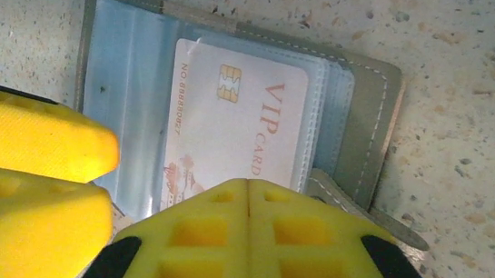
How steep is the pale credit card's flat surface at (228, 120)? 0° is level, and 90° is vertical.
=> 2°.
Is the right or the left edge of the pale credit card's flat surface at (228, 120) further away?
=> Left.
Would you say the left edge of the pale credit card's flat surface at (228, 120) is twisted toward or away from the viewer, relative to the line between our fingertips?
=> Away.
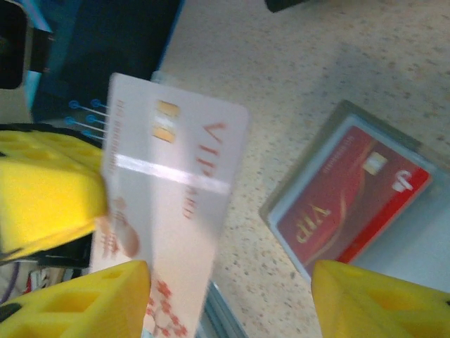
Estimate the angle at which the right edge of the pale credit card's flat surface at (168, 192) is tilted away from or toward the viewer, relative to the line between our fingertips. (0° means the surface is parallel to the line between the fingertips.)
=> 28° toward.
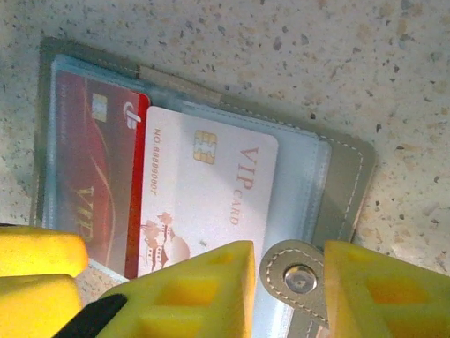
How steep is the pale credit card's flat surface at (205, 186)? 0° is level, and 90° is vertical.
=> 5°.
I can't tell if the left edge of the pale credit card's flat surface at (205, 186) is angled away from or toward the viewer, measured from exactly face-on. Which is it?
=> Away.
